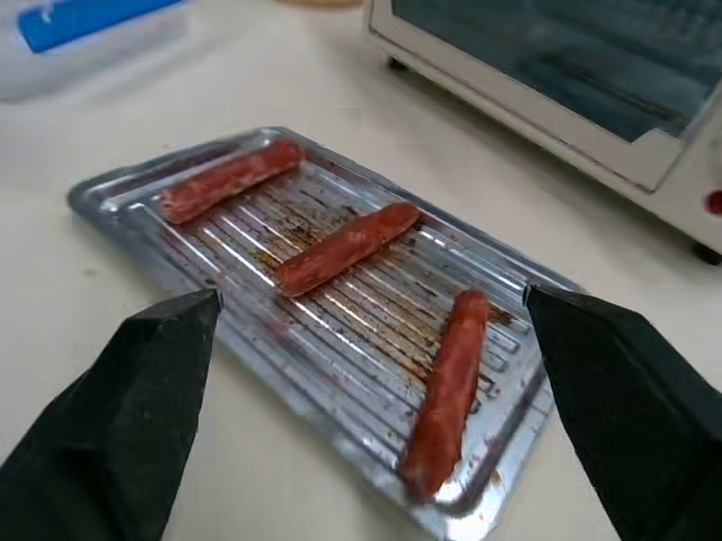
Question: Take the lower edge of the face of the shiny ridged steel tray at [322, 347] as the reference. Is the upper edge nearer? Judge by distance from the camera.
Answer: No.

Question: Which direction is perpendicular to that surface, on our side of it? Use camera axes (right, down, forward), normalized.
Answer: [0.11, -0.67, -0.73]

